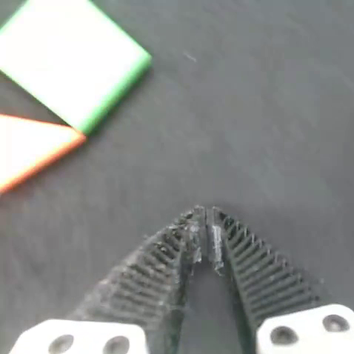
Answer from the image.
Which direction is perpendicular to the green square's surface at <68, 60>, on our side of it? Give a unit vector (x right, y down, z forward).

[0.09, 0.03, -1.00]

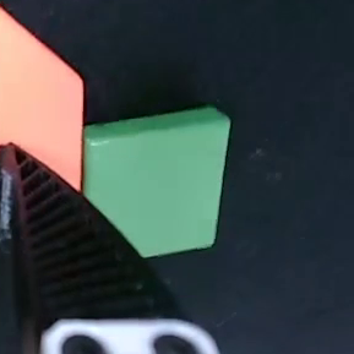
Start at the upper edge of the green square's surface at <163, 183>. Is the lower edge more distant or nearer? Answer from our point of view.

more distant

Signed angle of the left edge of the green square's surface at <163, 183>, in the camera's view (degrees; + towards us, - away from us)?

30

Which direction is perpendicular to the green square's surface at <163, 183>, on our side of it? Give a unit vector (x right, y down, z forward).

[0.46, 0.46, -0.76]

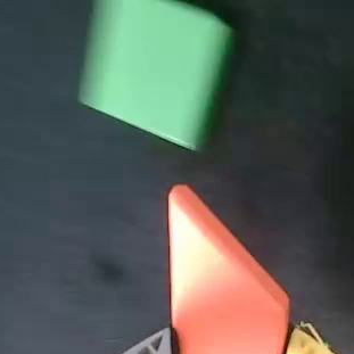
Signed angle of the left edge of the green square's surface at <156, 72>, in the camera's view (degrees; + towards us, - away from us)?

-21

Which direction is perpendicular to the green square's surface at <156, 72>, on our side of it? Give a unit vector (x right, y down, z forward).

[-0.33, 0.19, -0.93]

